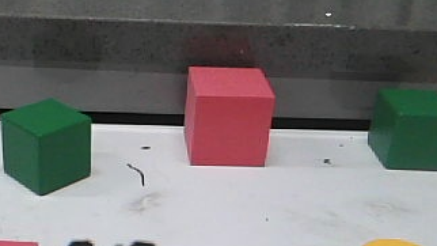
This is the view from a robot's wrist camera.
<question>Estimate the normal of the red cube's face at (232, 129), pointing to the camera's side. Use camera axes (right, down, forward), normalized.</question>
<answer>(0.11, 0.44, -0.89)</answer>
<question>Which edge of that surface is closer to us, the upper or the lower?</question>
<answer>Upper</answer>
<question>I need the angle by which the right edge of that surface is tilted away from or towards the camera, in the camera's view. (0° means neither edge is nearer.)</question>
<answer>Away by 8°</answer>
